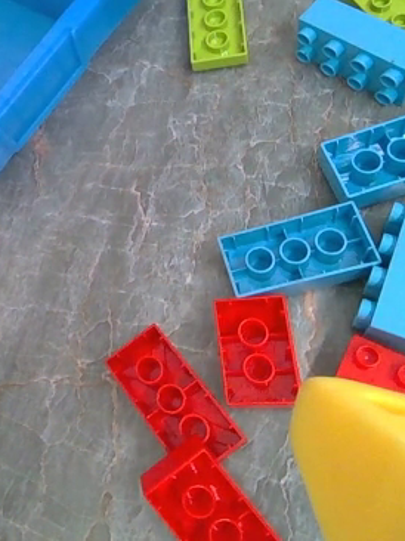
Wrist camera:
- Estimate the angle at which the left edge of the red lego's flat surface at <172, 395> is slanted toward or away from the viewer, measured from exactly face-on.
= away by 4°
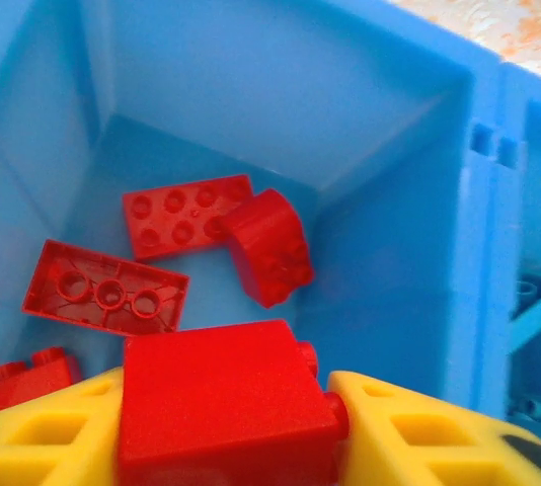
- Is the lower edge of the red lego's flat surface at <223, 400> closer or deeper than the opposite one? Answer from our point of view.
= closer
